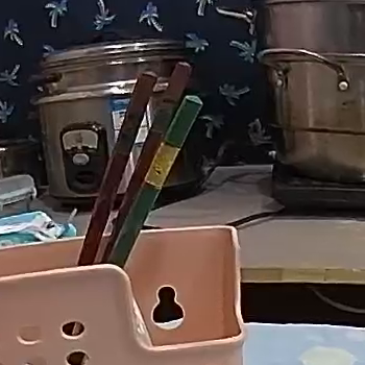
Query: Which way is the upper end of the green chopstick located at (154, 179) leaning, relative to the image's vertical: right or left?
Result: Right.
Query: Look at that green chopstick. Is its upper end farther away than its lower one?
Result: No.
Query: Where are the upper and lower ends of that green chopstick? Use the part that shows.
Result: (197, 96) and (113, 264)
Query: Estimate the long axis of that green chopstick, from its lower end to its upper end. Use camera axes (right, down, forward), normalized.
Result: x=0.43, y=-0.88, z=-0.22
